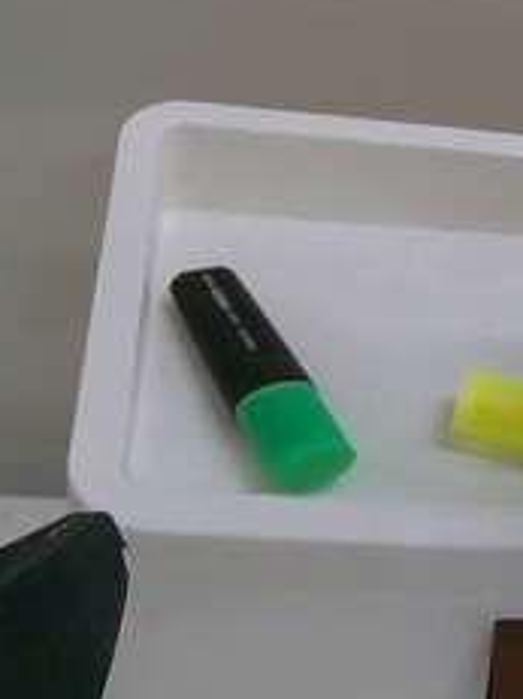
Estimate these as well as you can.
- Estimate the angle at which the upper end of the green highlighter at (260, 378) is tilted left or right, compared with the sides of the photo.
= left by 31 degrees
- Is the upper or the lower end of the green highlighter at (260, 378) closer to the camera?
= lower
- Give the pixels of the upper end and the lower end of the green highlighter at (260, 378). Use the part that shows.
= (193, 267) and (325, 486)
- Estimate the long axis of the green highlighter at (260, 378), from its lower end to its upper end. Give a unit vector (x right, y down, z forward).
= [-0.35, -0.58, 0.73]
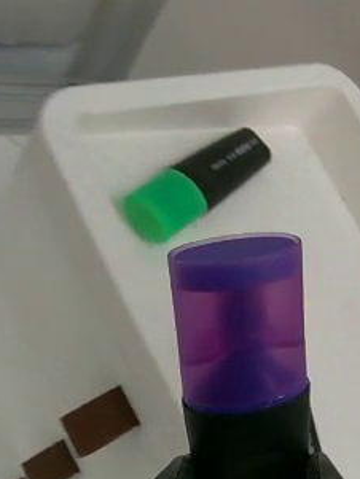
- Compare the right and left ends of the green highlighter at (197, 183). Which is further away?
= right
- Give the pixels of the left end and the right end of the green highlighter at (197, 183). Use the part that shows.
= (131, 227) and (263, 139)
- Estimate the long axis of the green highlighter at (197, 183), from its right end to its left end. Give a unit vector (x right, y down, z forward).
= [-0.57, 0.43, -0.70]
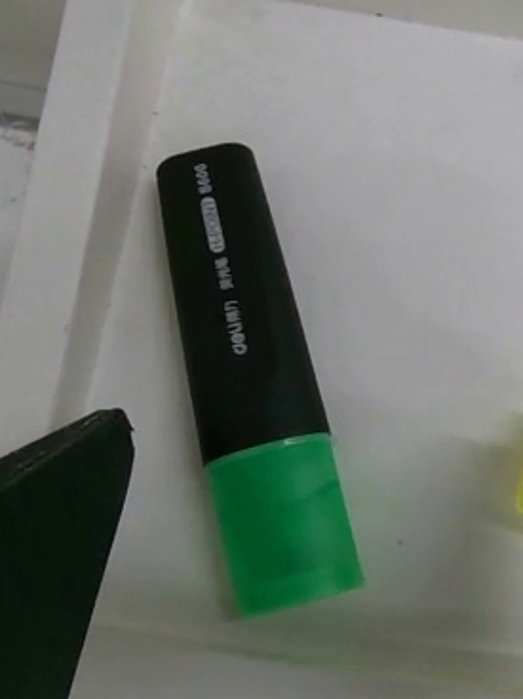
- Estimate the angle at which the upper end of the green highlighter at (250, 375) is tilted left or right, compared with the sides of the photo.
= left by 12 degrees
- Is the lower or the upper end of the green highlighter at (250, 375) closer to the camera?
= lower
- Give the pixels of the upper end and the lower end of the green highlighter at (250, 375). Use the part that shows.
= (202, 148) and (299, 603)
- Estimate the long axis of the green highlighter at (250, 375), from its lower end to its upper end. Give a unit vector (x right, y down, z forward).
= [-0.20, -0.93, 0.31]
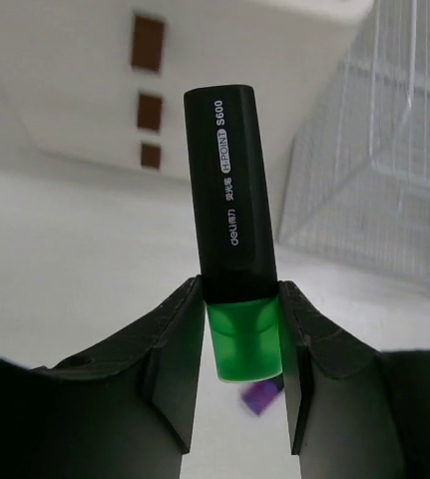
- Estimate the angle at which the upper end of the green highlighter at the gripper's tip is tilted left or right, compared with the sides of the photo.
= left by 7 degrees
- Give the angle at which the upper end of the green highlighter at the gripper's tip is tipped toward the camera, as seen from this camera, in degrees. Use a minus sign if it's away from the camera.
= 6
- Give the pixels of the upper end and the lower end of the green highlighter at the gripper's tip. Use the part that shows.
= (214, 86) and (253, 381)
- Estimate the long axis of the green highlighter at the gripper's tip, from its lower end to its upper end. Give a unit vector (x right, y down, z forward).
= [-0.13, -0.99, -0.10]
